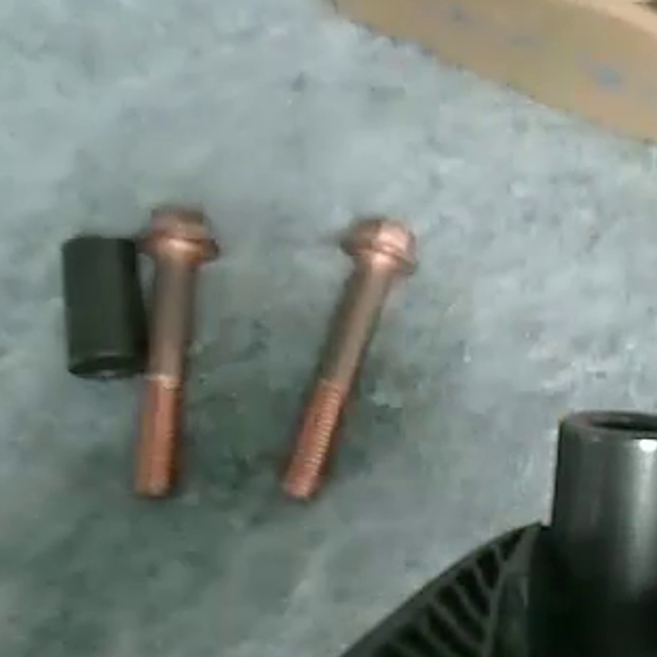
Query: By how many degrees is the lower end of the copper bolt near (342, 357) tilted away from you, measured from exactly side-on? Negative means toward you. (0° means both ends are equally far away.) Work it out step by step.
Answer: Ends: lower (291, 498); upper (392, 220)
Axis, upper to lower (right, down, forward): x=-0.33, y=0.92, z=-0.21
Result: -11
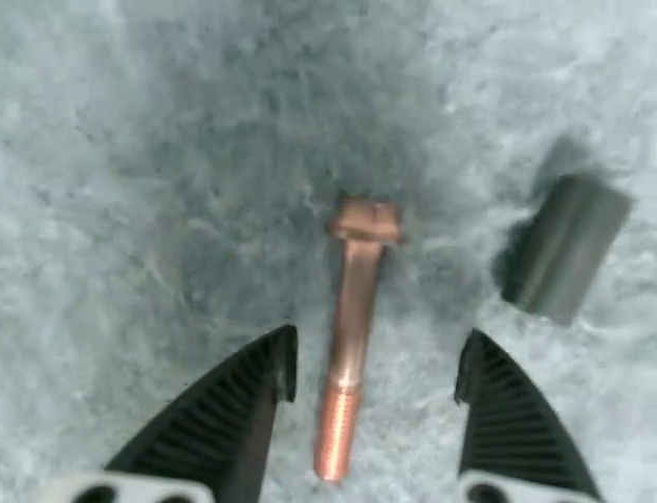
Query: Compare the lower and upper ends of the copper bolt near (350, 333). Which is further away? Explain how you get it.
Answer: Ends: upper (367, 200); lower (332, 481)
Axis, lower to upper (right, down, forward): x=0.11, y=-0.98, z=-0.16
Result: lower
